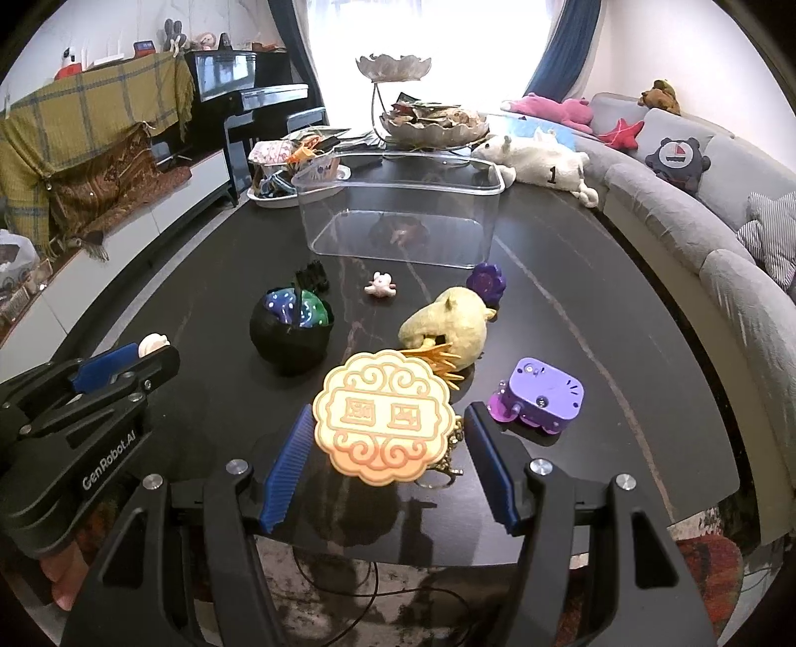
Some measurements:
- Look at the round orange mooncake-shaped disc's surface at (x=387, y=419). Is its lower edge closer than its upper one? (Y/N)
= Y
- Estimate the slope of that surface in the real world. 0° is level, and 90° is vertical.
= 13°.
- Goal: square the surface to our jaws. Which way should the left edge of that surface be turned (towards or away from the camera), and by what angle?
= Turn it away from the camera by 1°.
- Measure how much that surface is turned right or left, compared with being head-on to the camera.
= Right by 1°.
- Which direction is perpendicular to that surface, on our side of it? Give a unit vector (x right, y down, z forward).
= [0.05, -0.55, -0.83]
